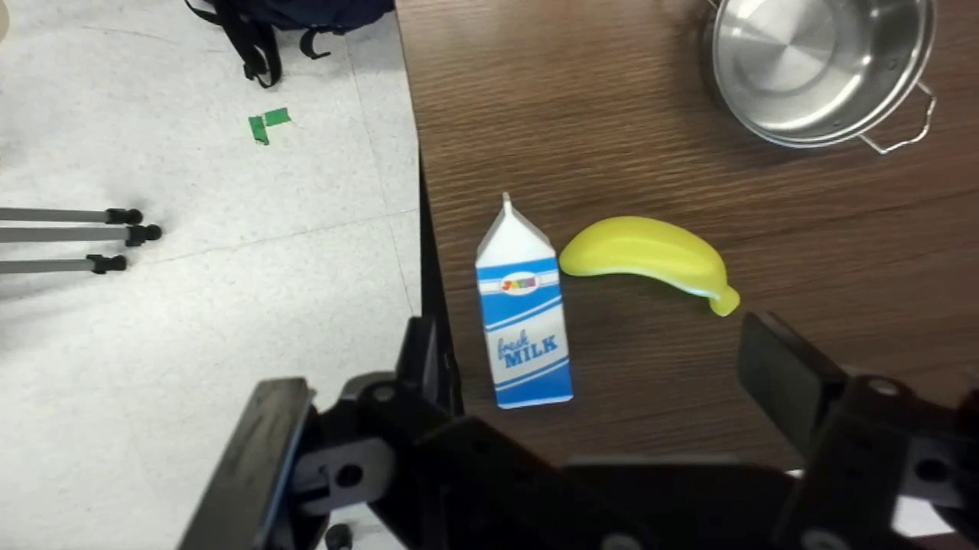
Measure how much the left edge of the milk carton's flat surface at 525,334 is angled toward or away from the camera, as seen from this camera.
2 deg away from the camera

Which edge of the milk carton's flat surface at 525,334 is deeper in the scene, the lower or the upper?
the lower edge

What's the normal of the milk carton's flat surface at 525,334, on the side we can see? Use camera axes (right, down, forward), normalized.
[-0.10, 0.16, -0.98]

